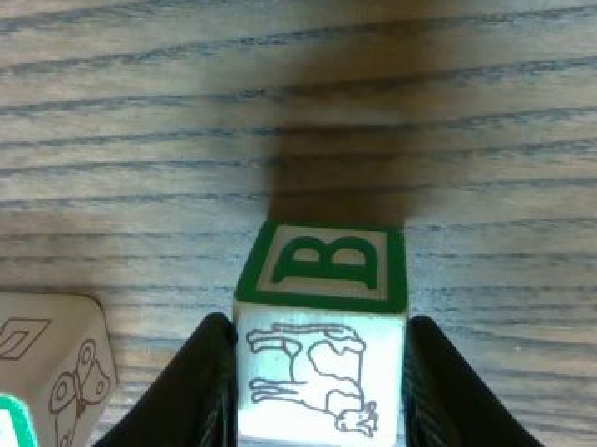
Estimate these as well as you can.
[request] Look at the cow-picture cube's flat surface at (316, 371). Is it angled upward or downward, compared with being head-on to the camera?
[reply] downward
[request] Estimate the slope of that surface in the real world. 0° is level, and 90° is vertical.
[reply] 9°
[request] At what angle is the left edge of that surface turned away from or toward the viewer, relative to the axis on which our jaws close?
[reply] 3° away from the viewer
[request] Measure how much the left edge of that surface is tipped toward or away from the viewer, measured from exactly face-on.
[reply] 6° away from the viewer
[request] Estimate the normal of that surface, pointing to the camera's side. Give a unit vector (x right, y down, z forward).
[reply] [-0.12, 0.34, -0.93]
